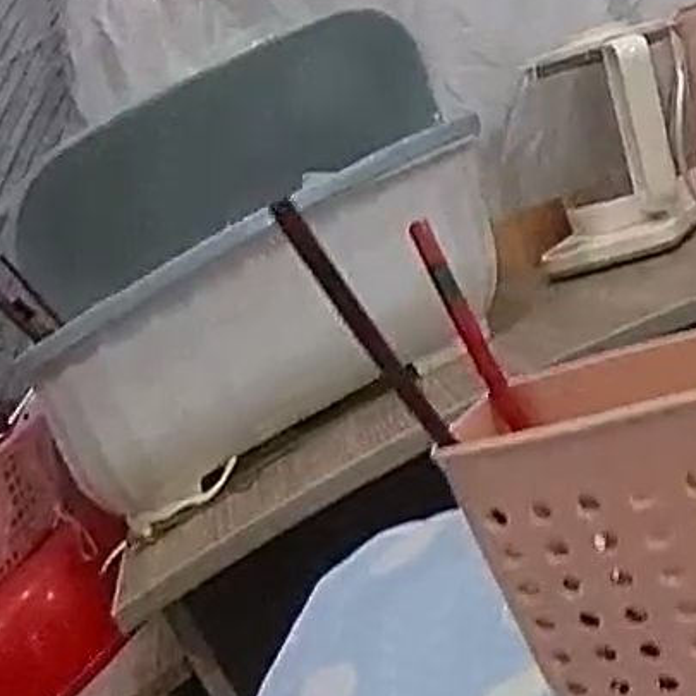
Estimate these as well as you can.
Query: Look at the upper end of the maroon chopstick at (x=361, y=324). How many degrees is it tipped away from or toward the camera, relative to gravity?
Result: 12 degrees toward the camera.
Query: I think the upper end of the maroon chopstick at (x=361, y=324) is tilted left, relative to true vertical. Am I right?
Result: Yes.
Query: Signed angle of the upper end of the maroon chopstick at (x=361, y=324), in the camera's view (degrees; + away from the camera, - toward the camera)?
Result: -19
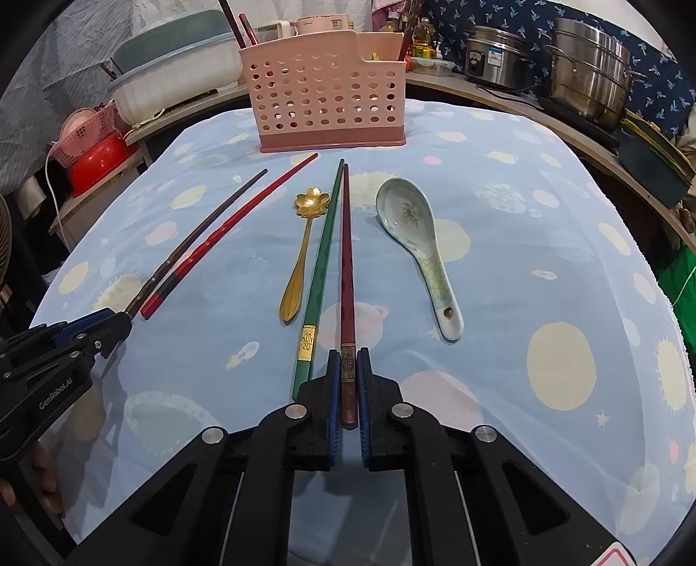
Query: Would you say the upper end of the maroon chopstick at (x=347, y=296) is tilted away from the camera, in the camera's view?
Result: Yes.
